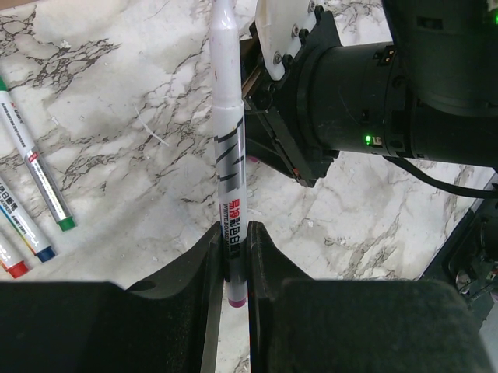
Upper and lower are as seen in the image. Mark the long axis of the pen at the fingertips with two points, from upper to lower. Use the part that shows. <222, 0> and <236, 306>
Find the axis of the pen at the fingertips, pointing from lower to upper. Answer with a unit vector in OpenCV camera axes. (-0.01, -0.85, -0.53)
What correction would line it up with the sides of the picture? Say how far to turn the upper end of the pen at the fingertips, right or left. turn it right by 3 degrees
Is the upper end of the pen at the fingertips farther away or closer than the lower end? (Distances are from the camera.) closer
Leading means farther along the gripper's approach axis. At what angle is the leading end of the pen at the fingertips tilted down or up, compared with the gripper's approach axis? up by 73 degrees
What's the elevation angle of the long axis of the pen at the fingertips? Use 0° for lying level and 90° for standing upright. 35 degrees
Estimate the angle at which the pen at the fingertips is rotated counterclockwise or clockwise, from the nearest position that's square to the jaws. 0 degrees
